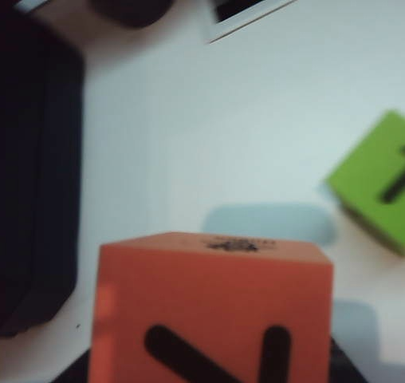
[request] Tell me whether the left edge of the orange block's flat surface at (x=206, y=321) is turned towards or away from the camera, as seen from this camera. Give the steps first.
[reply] Normal (right, down, forward): (-0.16, -0.07, -0.99)
Result: Away.
